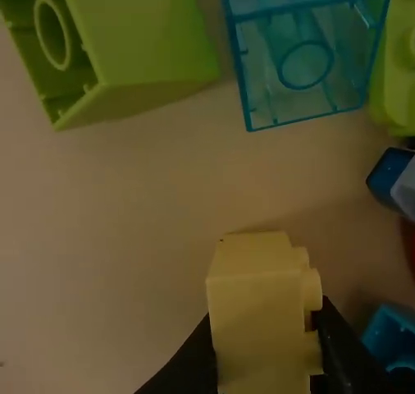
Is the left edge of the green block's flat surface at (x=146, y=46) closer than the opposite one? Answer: yes
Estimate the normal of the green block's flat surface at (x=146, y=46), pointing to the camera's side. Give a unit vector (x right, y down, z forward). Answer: (0.63, 0.02, -0.77)
